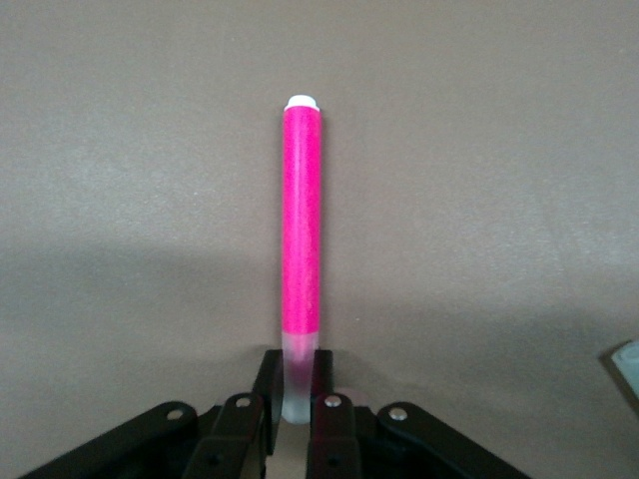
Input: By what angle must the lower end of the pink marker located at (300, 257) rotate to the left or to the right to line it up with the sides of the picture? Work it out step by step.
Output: Ends: lower (298, 423); upper (301, 95)
Result: turn it 1° right
